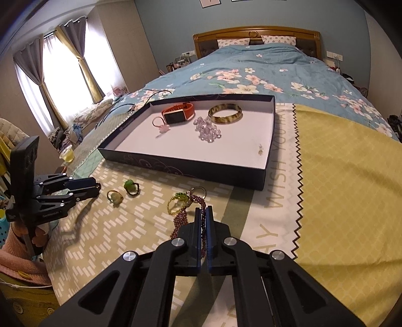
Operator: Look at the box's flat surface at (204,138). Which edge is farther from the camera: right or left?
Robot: left
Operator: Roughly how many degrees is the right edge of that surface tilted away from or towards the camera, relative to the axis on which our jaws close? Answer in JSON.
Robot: {"direction": "towards", "degrees": 14}
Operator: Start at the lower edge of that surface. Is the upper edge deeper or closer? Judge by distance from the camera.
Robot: deeper
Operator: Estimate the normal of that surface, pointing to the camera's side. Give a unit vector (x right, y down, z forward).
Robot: [-0.24, -0.69, -0.69]
